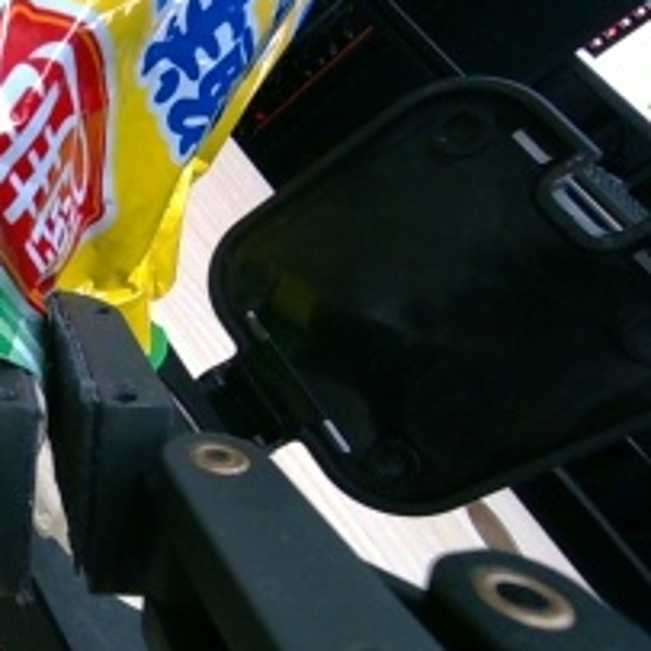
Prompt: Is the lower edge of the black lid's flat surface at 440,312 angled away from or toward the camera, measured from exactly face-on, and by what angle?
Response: 0 deg

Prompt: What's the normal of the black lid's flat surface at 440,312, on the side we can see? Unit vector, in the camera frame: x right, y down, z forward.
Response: x=-0.17, y=0.02, z=-0.98

